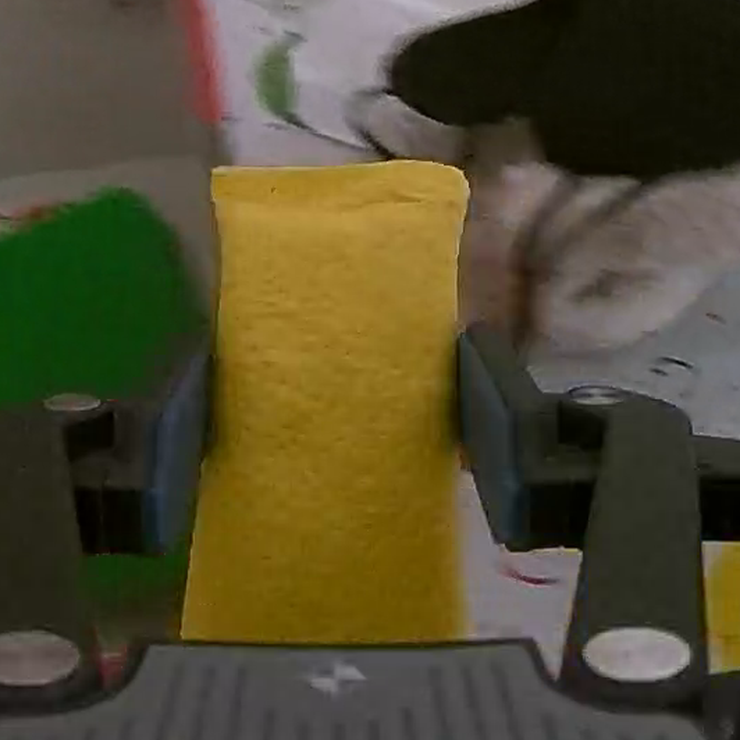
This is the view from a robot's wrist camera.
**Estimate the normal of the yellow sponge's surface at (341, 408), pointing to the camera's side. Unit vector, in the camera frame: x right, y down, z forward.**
[0.04, -0.31, -0.95]

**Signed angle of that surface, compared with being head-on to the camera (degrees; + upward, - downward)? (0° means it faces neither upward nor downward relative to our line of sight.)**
16

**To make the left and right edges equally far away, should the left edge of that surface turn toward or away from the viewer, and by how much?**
Turn it away from the viewer by 1 deg

